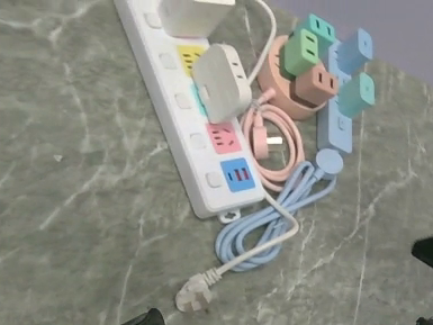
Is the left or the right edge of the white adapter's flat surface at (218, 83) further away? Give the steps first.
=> Normal (right, down, forward): [-0.76, 0.12, -0.64]
Result: left
